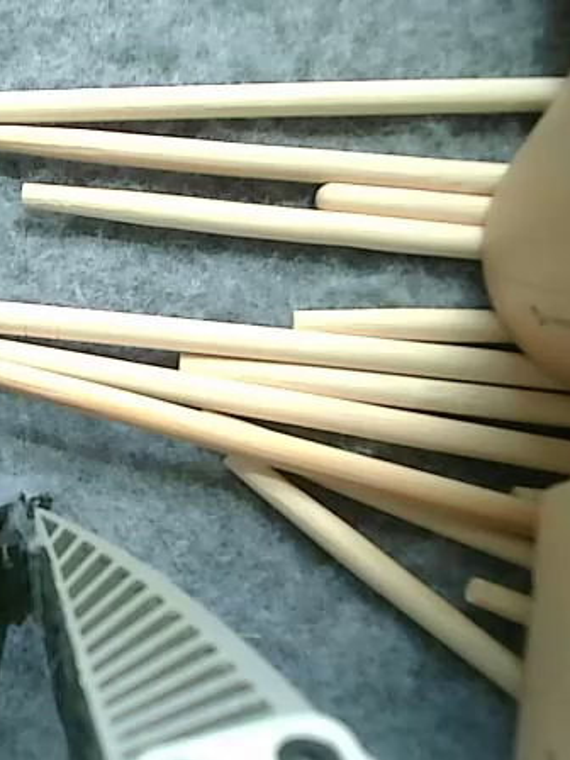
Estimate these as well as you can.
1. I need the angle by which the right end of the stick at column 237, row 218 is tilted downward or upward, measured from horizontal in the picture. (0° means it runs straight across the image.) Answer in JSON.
{"direction": "down", "degrees": 7}
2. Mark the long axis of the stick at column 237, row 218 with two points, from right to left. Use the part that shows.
column 480, row 246 and column 22, row 194
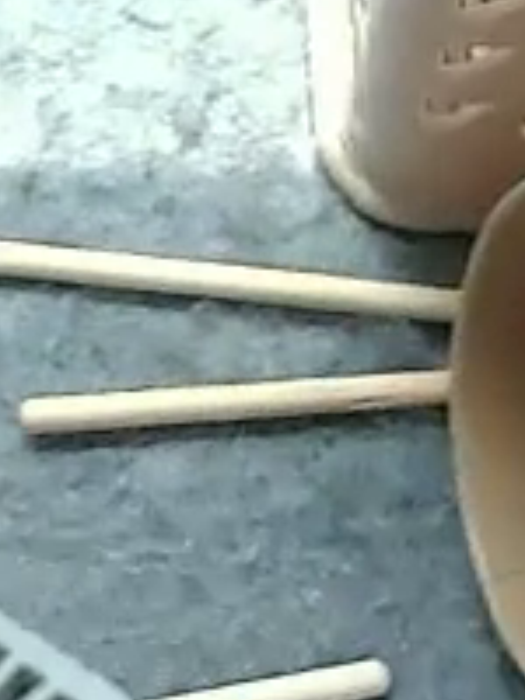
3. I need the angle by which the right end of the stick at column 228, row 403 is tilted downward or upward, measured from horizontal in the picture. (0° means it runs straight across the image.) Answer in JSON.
{"direction": "up", "degrees": 4}
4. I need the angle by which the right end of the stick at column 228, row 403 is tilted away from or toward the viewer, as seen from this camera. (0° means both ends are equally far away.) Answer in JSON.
{"direction": "away", "degrees": 5}
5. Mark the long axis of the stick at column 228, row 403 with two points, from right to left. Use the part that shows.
column 447, row 388 and column 21, row 418
